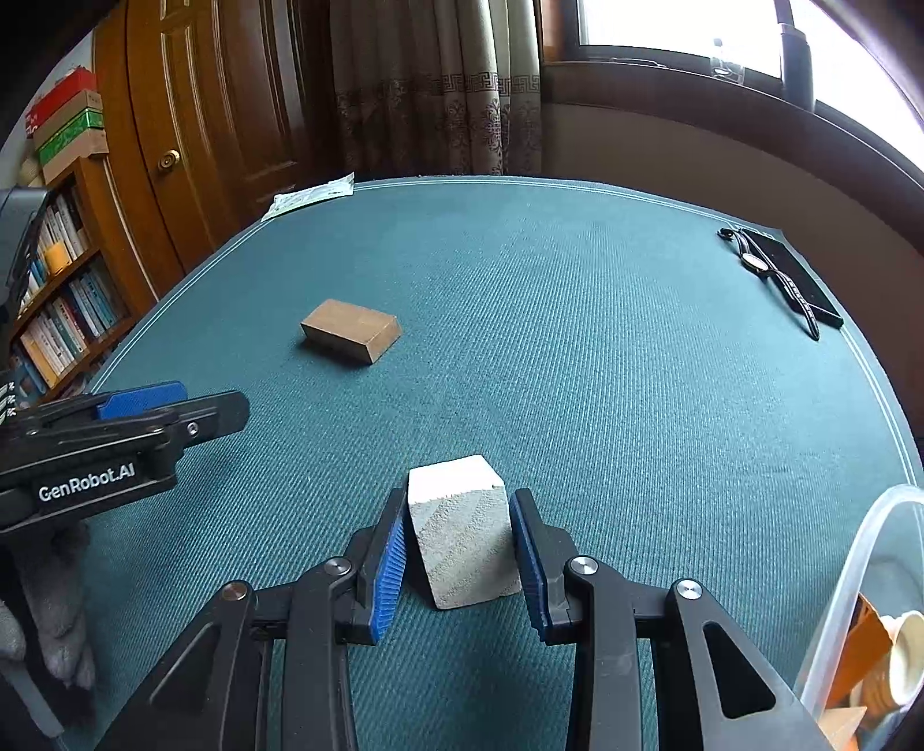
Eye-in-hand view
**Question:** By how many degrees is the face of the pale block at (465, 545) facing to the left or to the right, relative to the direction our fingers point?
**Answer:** Right by 9°.

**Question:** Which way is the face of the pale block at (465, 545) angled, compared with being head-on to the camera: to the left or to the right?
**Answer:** Right.

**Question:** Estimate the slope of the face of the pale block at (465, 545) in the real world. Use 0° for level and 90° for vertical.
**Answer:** 38°.

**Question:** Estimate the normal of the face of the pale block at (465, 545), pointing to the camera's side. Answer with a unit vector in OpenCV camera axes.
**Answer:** (0.14, -0.14, -0.98)

